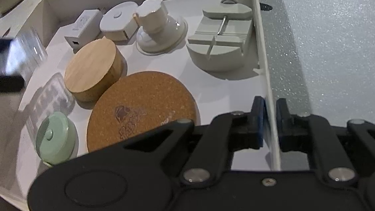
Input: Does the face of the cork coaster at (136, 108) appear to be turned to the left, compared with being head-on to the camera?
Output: yes
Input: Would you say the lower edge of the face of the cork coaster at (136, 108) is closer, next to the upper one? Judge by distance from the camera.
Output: yes
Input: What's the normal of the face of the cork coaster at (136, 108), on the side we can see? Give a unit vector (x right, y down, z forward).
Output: x=-0.33, y=-0.50, z=-0.80
